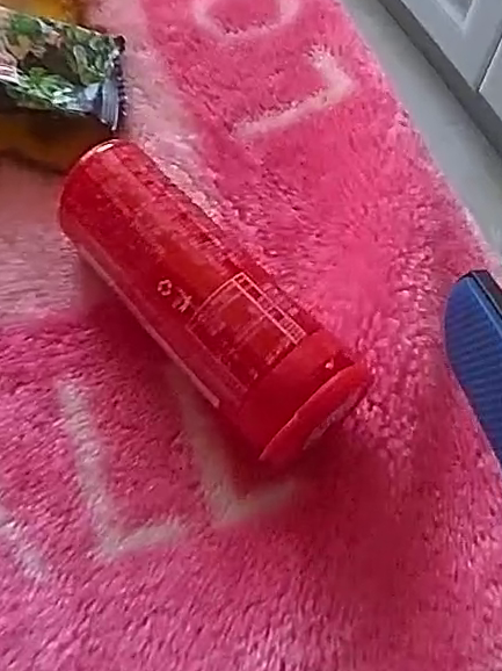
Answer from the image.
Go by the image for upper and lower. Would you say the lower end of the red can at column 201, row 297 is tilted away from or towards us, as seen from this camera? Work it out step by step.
Ends: lower column 326, row 430; upper column 80, row 159
Axis, upper to lower (right, down, forward): x=0.65, y=0.71, z=-0.28
Result: towards us
